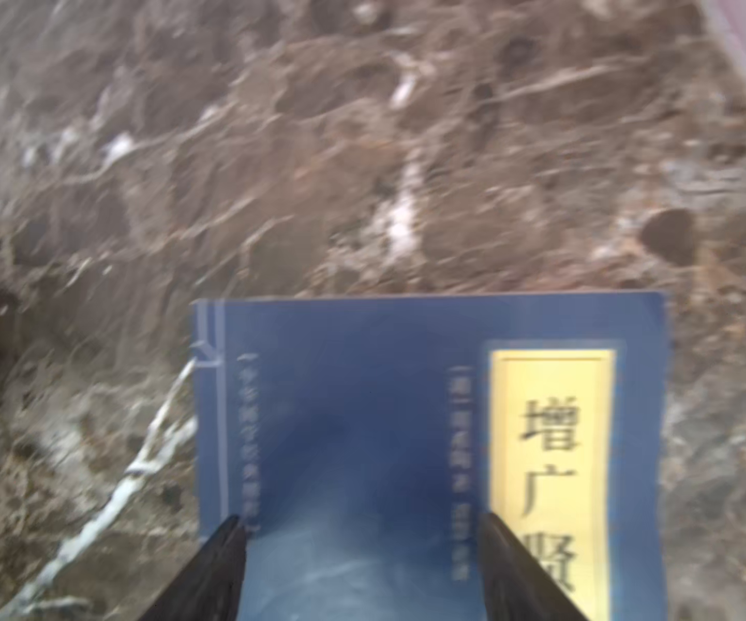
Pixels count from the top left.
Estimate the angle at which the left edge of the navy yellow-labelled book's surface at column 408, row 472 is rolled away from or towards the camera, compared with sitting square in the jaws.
5 degrees away from the camera
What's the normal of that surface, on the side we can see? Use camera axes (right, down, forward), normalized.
(-0.03, 0.01, -1.00)
